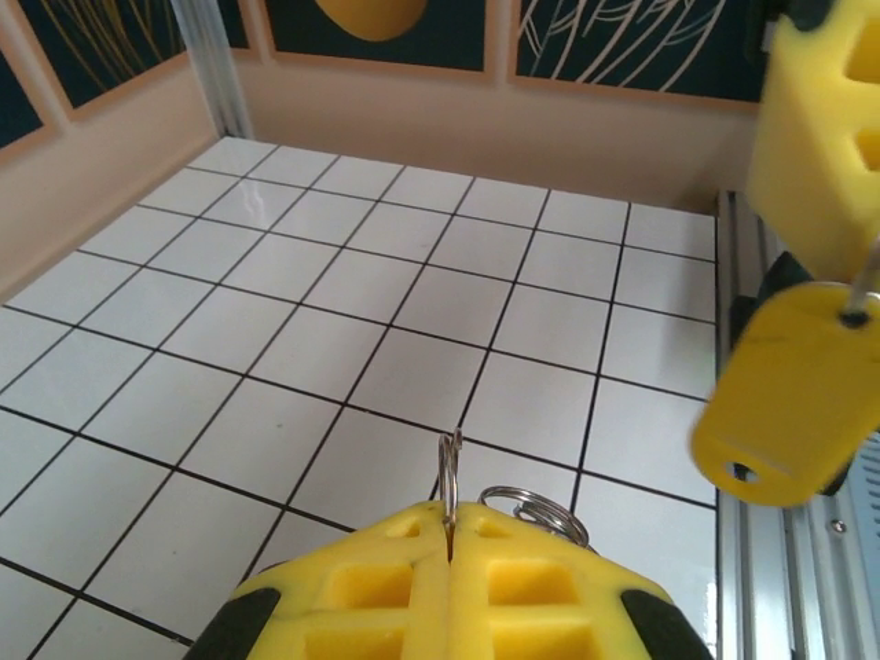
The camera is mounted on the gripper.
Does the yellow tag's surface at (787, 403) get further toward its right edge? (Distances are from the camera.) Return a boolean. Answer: False
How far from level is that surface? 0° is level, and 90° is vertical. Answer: 78°
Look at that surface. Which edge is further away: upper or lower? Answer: Lower
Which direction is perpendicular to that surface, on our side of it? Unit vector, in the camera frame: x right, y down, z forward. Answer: x=-0.78, y=0.30, z=-0.56
